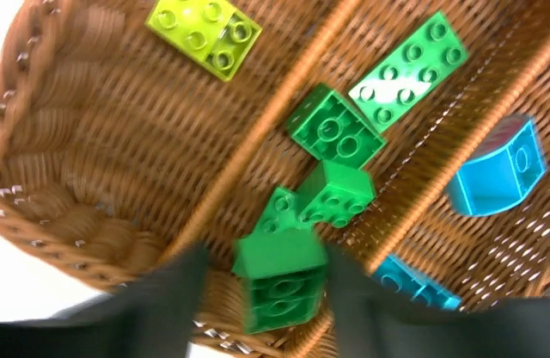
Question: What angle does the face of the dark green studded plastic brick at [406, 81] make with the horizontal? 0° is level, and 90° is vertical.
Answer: 2 degrees

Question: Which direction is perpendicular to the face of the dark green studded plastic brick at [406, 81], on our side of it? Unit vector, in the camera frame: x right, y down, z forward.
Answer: [0.04, 0.21, -0.98]

